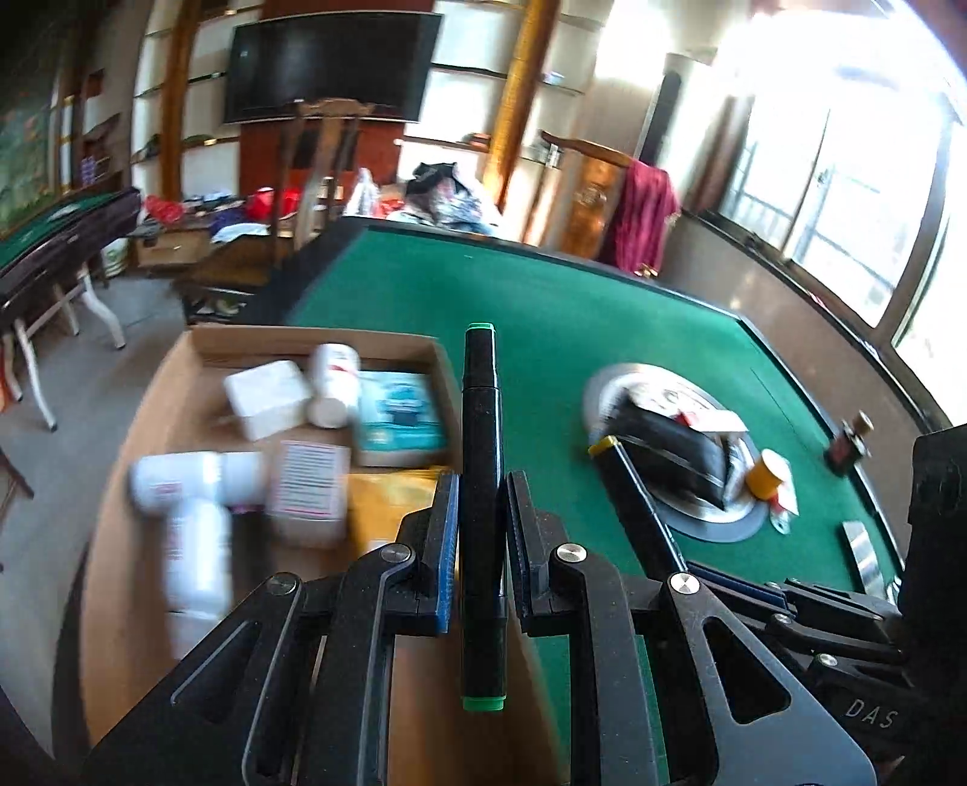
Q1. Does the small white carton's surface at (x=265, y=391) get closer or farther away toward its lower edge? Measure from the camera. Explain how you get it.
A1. Normal (right, down, forward): (0.28, -0.73, -0.63)
Result: closer

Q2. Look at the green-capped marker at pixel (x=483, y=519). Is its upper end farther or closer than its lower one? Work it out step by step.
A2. Ends: upper (x=479, y=323); lower (x=486, y=712)
Axis, lower to upper (right, down, forward): (-0.02, -0.83, 0.56)
Result: farther

